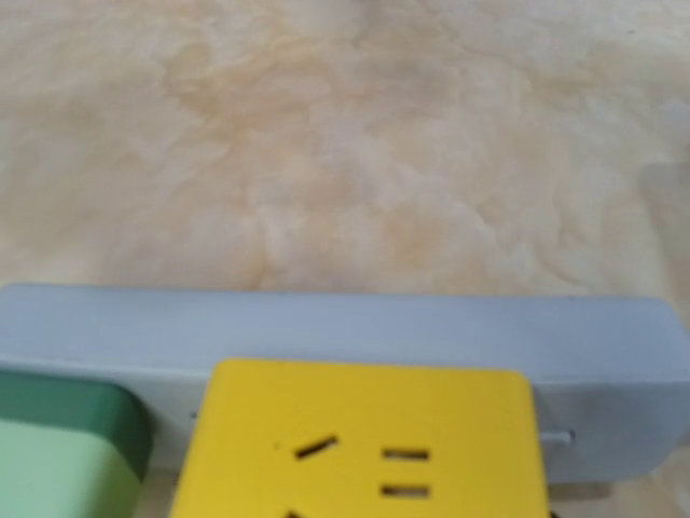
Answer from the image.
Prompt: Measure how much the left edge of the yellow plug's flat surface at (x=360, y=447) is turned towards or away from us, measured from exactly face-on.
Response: towards by 1 deg

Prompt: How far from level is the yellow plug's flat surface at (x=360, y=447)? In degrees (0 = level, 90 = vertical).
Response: 19 deg

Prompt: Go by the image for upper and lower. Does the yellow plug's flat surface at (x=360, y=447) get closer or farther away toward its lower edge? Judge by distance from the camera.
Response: closer

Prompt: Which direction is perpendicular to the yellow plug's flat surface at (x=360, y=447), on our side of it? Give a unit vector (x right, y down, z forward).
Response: (-0.01, -0.76, -0.65)

